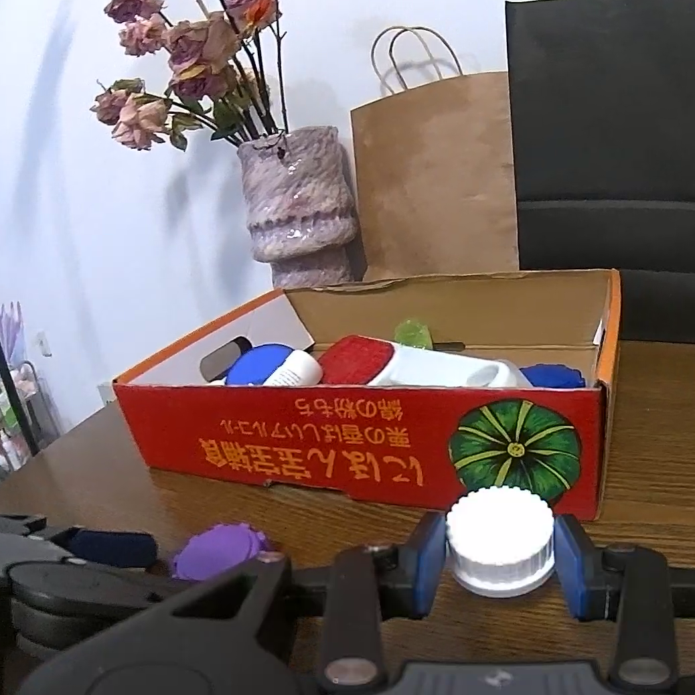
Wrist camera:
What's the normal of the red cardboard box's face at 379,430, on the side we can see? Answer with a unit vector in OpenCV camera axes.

x=-0.47, y=0.41, z=-0.78

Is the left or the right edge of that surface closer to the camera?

The right edge.

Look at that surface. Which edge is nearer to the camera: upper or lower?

The upper edge.

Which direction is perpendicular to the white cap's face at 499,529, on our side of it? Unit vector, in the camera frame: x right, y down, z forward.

x=-0.22, y=-0.87, z=-0.44

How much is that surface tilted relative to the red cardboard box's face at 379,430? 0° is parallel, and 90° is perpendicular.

85°.

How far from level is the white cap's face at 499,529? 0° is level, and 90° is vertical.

9°.

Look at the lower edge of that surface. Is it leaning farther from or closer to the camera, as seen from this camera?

Closer to the camera.

